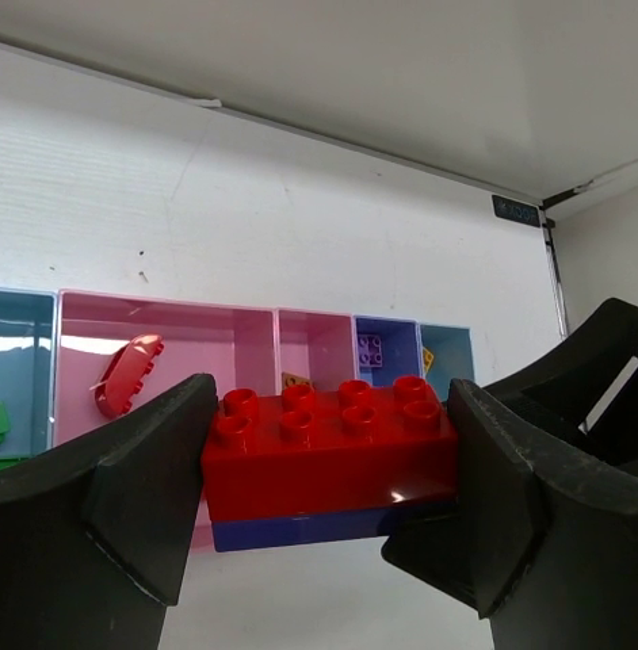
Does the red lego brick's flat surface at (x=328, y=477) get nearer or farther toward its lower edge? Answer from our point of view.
farther
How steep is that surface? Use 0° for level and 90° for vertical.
45 deg
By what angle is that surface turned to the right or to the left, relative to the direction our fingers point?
5 deg right
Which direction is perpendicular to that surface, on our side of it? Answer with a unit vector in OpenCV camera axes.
[0.01, 0.30, -0.95]
